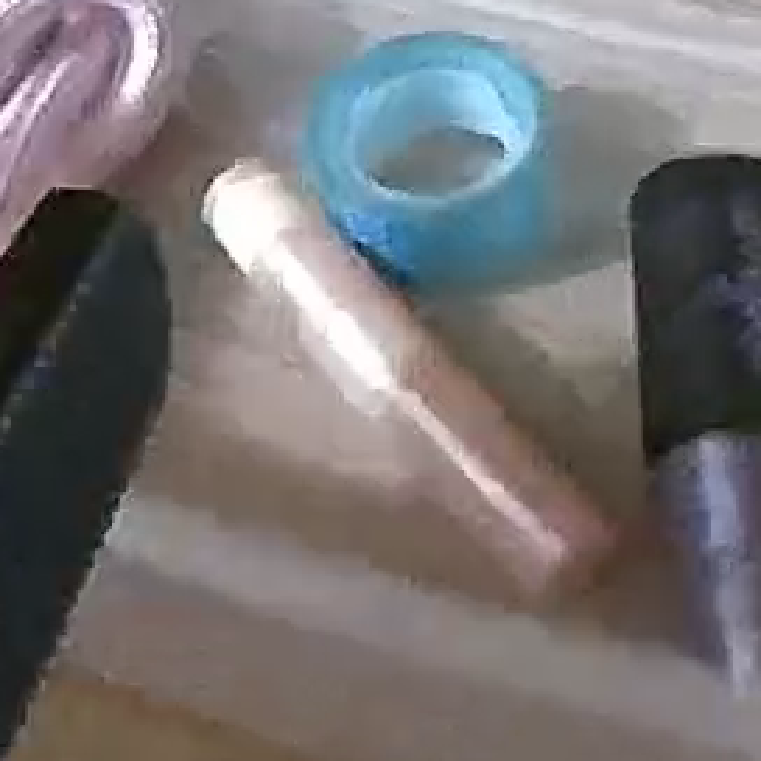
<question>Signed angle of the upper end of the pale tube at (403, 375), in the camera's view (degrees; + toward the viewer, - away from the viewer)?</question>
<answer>-30</answer>
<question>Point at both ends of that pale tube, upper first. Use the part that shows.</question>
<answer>(222, 167) and (591, 575)</answer>
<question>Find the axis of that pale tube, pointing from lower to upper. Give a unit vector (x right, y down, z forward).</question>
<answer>(-0.57, -0.66, 0.49)</answer>
